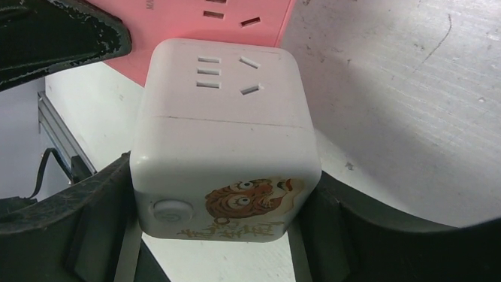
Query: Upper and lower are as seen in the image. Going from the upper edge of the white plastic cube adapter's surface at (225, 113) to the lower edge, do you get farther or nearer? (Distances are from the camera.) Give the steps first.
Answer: Normal (right, down, forward): x=0.16, y=-0.56, z=-0.81
Result: Nearer.
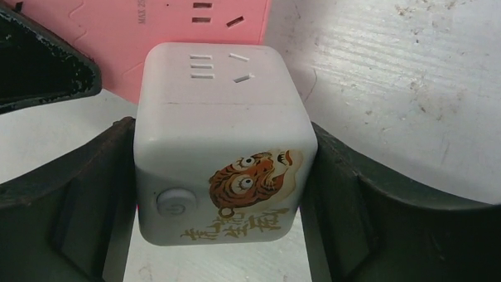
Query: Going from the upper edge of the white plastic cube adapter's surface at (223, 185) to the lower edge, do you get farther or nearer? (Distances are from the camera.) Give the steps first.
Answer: Normal (right, down, forward): x=0.14, y=0.63, z=-0.76
Result: Farther.
